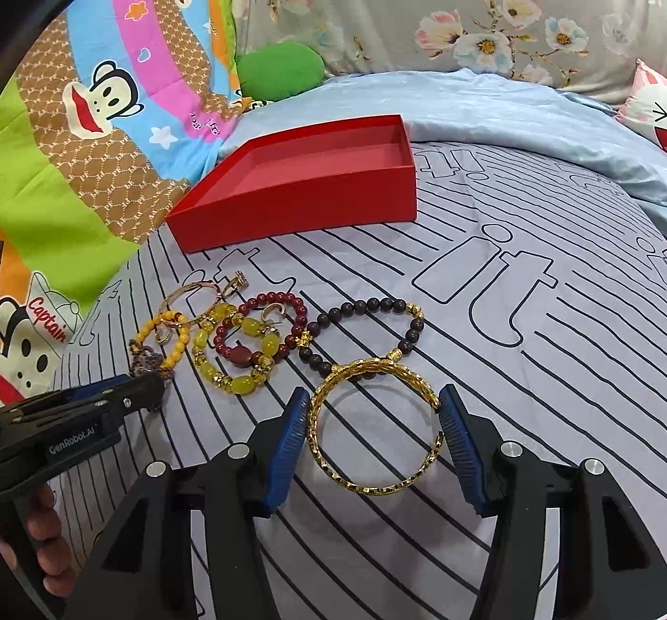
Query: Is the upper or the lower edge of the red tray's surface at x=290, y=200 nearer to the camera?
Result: Upper.
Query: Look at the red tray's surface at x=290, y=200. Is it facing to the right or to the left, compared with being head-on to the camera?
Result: Left.
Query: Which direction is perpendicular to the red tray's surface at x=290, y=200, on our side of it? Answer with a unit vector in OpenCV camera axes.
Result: [-0.10, 0.78, -0.62]
